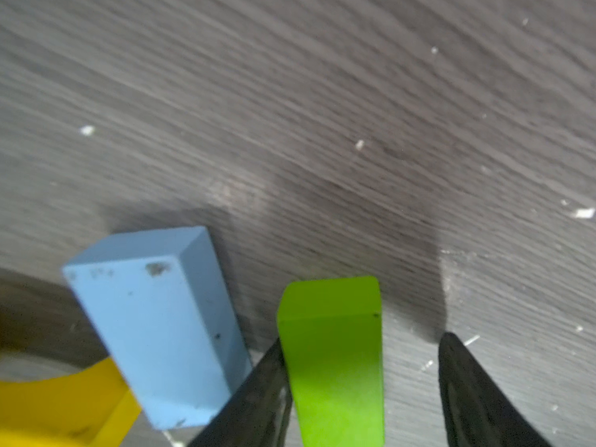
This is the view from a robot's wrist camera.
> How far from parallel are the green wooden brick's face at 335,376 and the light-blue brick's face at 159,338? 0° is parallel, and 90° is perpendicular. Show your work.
Normal (right, down, forward): [-0.20, 0.44, -0.88]
Other normal: [-0.13, 0.46, -0.88]
Result: 4 degrees.
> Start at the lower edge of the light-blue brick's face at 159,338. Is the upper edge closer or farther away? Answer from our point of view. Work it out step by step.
Normal (right, down, forward): [-0.13, 0.46, -0.88]
Result: Closer.
